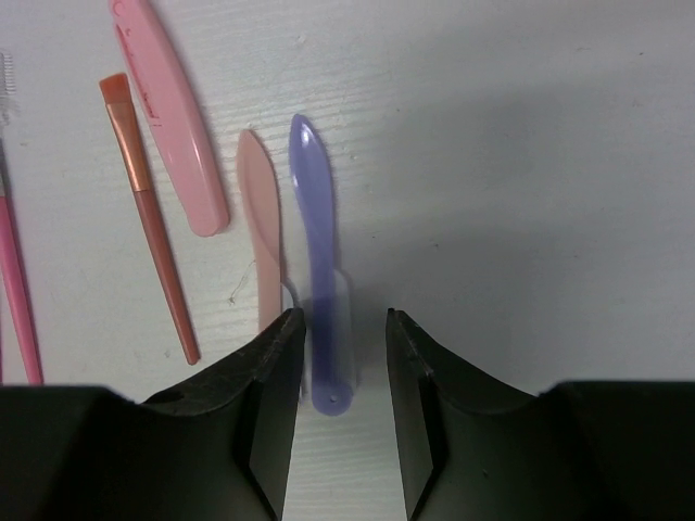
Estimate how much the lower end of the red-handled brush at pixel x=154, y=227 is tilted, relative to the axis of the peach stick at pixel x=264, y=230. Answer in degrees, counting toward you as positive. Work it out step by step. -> Ends: lower x=195, y=364; upper x=110, y=74
Axis, upper to lower (right, down, forward): [0.18, 0.95, 0.24]
Other ends: lower x=276, y=328; upper x=252, y=129
Other axis, upper to lower: [0.07, 0.96, 0.25]
Result: 3
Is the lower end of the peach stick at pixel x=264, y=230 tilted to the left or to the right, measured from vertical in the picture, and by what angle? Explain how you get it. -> Ends: lower x=276, y=328; upper x=252, y=129
Result: 7° to the right
